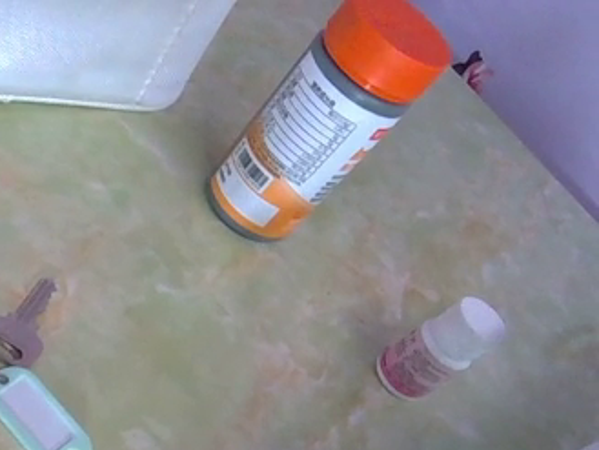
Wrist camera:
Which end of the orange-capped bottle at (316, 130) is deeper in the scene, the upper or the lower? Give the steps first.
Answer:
Ends: upper (421, 14); lower (228, 226)
Axis, lower to upper (right, down, forward): x=0.63, y=-0.63, z=-0.46
Result: the lower end
